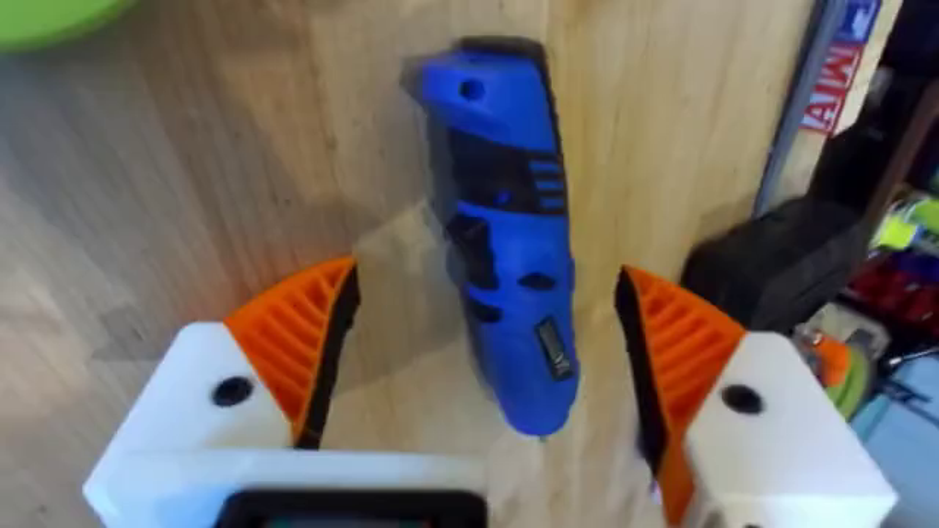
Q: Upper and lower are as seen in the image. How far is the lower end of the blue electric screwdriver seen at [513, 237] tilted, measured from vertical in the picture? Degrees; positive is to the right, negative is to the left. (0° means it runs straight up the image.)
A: 8
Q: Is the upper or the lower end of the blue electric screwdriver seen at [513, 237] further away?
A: Lower
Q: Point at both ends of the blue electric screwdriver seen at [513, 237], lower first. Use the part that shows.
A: [542, 436] and [483, 36]
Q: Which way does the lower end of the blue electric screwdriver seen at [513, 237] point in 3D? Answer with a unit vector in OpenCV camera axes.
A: x=0.17, y=0.78, z=0.61
